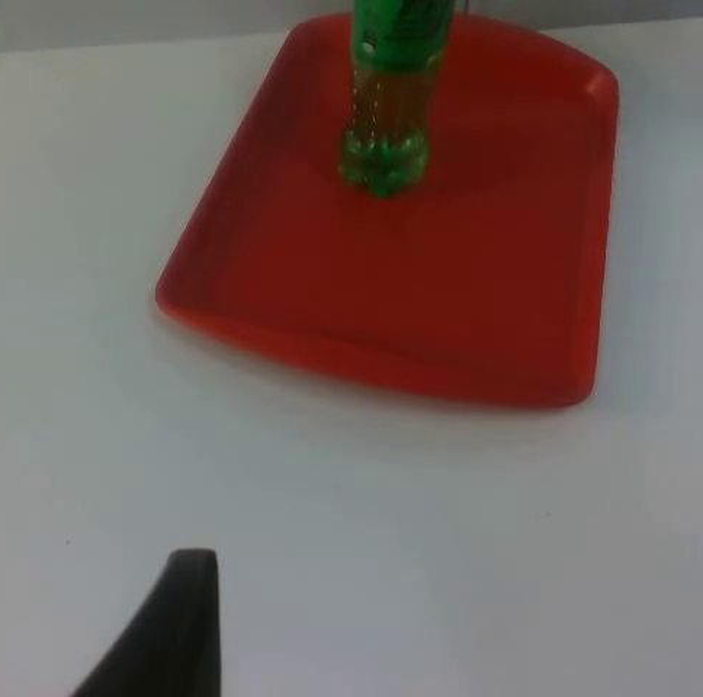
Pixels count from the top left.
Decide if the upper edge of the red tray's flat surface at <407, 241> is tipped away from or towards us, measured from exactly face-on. Away
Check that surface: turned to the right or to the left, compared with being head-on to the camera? Right
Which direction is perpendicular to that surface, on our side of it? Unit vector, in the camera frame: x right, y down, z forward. x=0.10, y=-0.65, z=-0.76
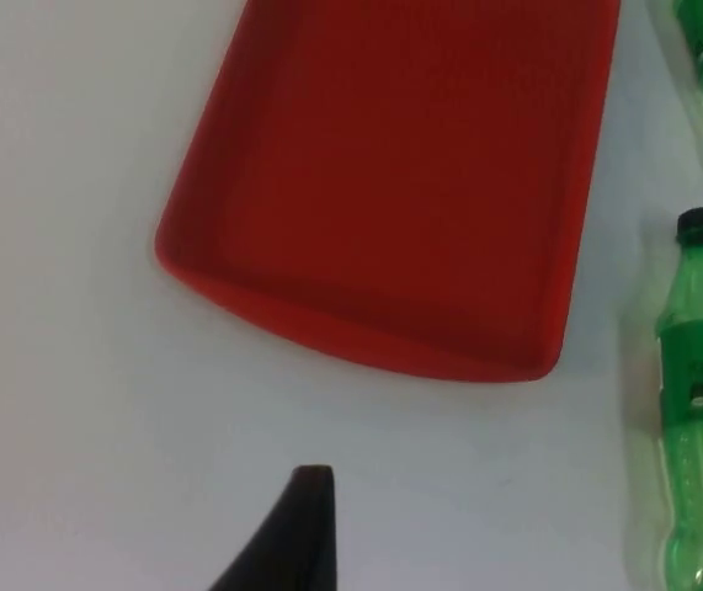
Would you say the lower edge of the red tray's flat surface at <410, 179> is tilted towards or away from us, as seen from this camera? Towards
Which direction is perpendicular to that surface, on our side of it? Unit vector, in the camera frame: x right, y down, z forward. x=0.15, y=-0.35, z=-0.92
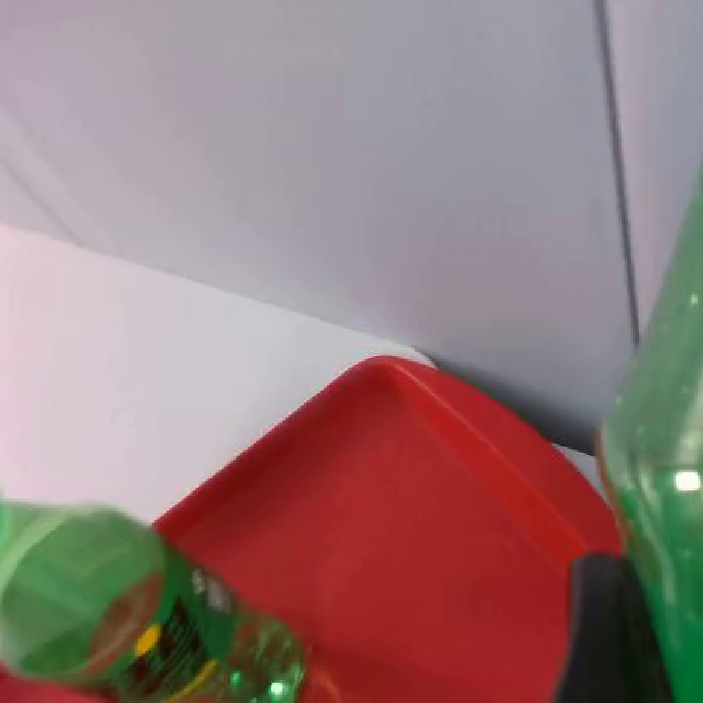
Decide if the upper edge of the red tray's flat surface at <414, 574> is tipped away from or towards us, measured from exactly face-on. Away
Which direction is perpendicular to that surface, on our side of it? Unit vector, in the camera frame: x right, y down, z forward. x=-0.34, y=-0.47, z=-0.82
